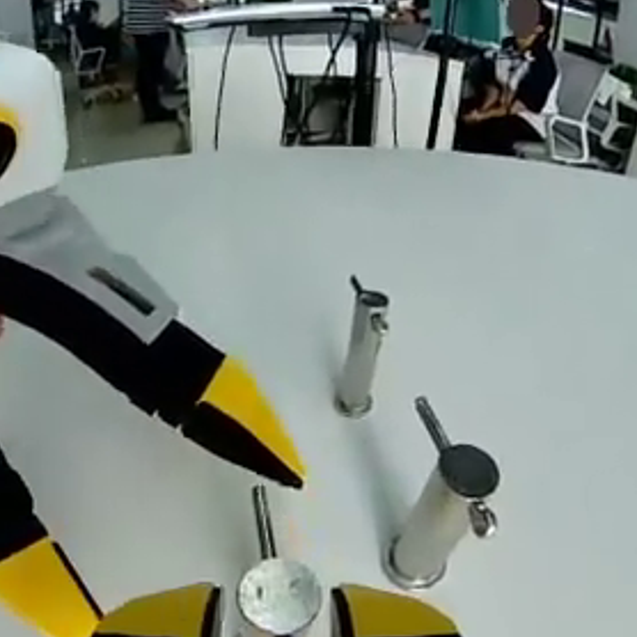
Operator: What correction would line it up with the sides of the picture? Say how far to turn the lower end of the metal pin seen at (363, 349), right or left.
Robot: turn it 12 degrees right
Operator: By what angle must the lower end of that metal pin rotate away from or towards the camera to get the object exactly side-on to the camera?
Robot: turn it 40 degrees towards the camera
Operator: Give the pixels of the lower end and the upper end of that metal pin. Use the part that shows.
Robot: (348, 416) and (376, 282)
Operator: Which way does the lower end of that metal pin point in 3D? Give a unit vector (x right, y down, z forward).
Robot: (-0.09, 0.80, 0.60)
